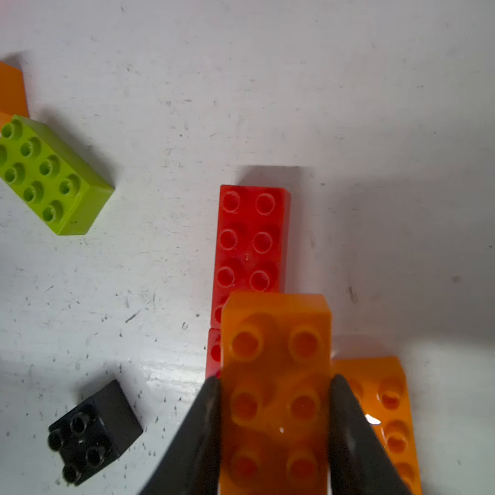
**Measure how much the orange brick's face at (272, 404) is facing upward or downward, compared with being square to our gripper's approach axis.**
33 degrees upward.

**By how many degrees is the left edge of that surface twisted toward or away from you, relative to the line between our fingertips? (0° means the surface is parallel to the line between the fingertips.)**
1 degree toward me.

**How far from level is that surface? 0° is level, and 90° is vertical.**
12 degrees.

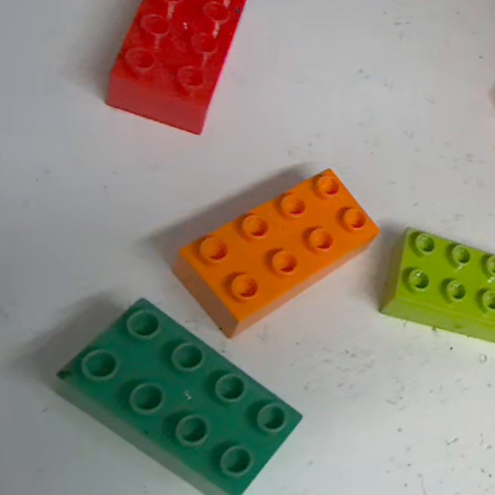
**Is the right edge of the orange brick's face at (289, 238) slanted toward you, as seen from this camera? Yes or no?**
No.

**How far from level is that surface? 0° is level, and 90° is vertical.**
2 degrees.

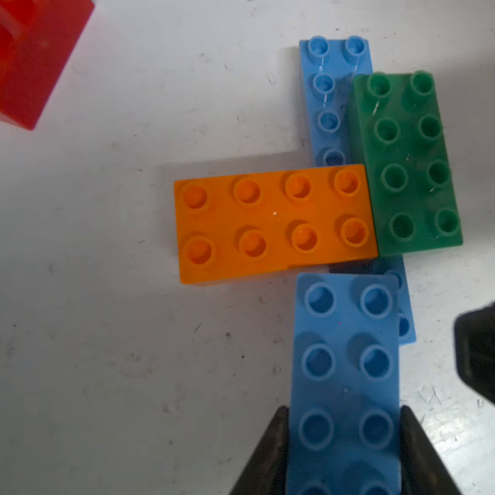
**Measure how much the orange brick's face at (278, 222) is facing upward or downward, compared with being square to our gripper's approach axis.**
33 degrees upward.

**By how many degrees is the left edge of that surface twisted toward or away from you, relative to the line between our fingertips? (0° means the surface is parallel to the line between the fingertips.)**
9 degrees toward me.

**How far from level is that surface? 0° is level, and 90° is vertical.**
2 degrees.

